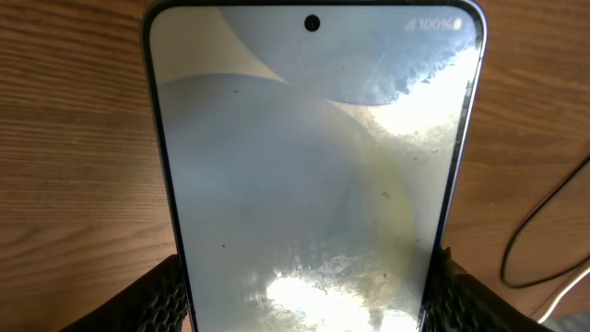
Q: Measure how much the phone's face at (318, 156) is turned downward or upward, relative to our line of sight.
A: Downward by 19°.
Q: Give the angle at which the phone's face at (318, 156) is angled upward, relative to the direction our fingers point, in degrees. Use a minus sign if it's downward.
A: 5
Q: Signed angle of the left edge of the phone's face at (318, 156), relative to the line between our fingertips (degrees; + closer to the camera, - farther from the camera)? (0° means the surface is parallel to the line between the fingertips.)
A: -1
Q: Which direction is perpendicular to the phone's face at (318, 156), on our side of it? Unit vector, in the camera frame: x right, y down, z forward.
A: x=-0.02, y=0.36, z=-0.93
